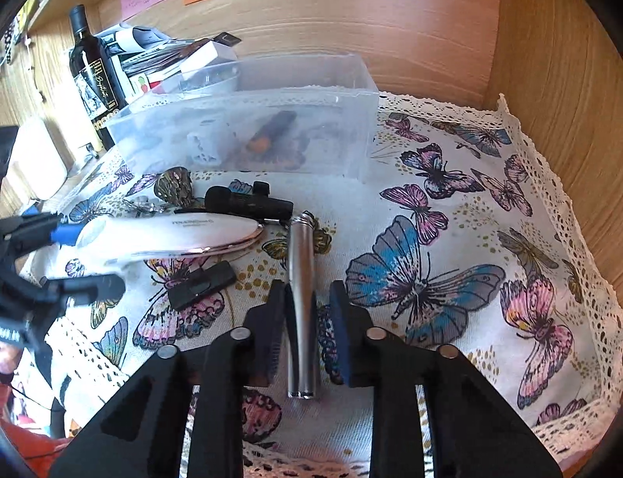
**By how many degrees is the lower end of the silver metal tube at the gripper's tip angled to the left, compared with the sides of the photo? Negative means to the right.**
-2

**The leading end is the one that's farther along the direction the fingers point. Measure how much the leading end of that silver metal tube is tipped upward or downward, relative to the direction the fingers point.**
upward by 39 deg

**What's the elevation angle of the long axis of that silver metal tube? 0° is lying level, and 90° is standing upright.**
3 deg

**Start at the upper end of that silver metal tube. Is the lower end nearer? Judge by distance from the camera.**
yes

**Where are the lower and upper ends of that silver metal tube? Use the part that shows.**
<305, 398> and <300, 211>

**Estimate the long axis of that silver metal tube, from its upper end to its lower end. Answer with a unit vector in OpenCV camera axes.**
(0.05, 0.83, -0.56)

